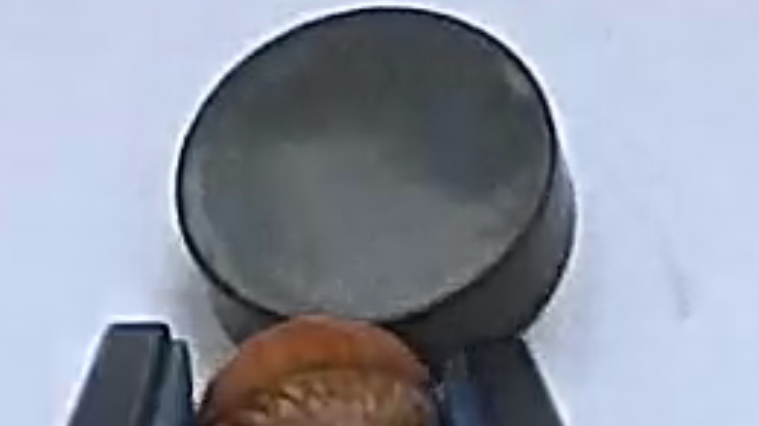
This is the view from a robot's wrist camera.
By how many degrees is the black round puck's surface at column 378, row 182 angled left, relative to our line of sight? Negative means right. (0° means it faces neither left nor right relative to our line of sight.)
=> 9
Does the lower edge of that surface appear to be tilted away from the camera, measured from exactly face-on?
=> no
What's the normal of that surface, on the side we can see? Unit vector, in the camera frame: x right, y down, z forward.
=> [-0.11, -0.70, -0.70]
